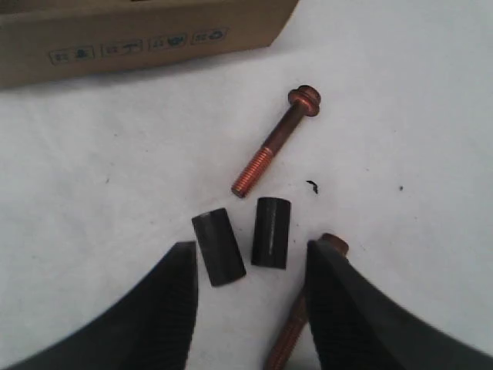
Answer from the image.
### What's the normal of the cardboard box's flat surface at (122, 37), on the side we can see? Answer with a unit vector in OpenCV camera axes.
[0.31, 0.95, -0.09]

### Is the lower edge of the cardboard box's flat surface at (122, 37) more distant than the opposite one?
yep

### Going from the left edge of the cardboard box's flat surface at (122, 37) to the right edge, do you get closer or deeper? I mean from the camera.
deeper

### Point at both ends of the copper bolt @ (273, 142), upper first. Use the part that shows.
(313, 88) and (235, 195)

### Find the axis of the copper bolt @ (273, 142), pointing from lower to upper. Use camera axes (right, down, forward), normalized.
[0.56, -0.77, 0.31]

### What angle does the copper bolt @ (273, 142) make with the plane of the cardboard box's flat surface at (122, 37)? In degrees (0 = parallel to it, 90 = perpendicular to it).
35°

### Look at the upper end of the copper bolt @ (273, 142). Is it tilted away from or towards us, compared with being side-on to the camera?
away from us

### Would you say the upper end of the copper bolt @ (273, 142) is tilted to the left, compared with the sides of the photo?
nope

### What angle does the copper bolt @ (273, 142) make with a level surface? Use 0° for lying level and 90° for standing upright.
2°

